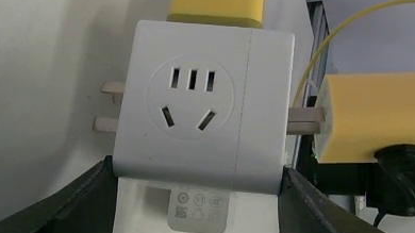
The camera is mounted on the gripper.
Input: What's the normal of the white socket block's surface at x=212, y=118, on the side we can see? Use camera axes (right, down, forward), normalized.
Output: x=-0.02, y=-0.33, z=-0.94
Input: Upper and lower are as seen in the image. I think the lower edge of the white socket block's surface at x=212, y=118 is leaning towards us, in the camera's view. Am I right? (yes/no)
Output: Yes
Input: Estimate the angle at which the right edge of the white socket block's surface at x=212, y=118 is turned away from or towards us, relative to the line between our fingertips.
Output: 0 degrees
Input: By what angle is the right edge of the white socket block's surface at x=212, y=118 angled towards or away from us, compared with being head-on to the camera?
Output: 0 degrees
